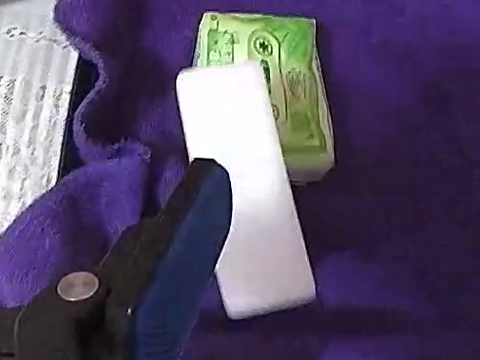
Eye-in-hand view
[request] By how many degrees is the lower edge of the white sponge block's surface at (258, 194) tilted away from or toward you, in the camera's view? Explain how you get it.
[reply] Normal (right, down, forward): [0.05, -0.05, -1.00]
Result: toward me by 2°
